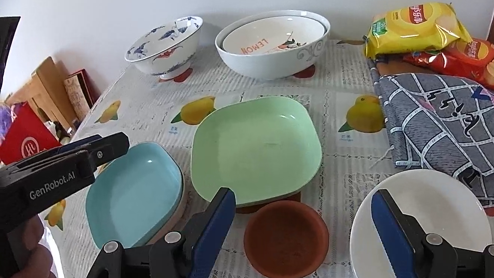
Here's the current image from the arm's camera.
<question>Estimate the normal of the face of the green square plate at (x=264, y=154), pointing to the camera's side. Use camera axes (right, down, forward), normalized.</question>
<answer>(-0.24, -0.63, -0.74)</answer>
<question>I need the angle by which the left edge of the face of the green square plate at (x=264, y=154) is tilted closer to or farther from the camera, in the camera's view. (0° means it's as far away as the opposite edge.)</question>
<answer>14° farther from the camera</answer>
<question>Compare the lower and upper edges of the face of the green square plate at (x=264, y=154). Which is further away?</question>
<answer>the upper edge</answer>
